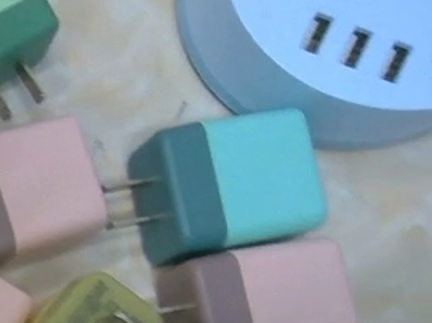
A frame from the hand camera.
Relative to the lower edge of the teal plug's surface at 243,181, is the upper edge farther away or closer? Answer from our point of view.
farther away
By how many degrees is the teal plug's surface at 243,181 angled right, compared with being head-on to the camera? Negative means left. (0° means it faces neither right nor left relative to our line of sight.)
29
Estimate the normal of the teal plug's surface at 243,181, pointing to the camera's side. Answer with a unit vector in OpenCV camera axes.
[0.44, -0.32, -0.84]
